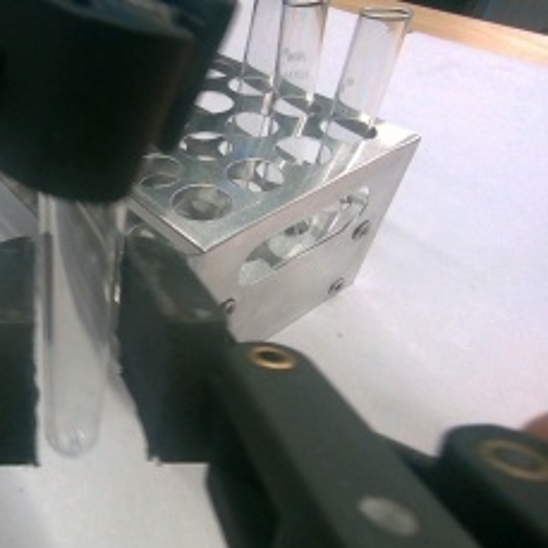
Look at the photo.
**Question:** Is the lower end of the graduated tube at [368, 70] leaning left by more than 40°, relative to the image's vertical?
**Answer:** No.

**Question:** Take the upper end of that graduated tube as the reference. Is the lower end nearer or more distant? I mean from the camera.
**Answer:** More distant.

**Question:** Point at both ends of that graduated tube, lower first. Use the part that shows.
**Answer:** [348, 127] and [390, 7]

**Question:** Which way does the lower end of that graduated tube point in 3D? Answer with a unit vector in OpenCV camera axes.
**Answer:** [-0.20, 0.72, 0.67]

